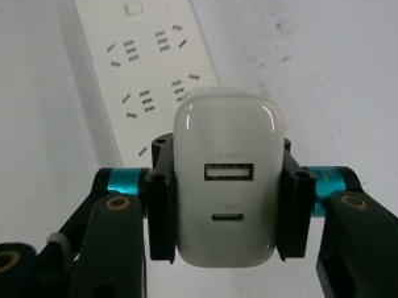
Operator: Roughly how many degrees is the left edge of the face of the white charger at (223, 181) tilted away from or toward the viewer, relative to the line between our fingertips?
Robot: away from the viewer by 1 deg
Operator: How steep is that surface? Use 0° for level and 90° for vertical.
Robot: 18 deg
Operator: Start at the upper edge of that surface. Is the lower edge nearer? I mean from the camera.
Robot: nope
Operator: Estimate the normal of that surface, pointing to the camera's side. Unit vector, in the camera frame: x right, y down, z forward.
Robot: (0.02, 0.20, -0.98)
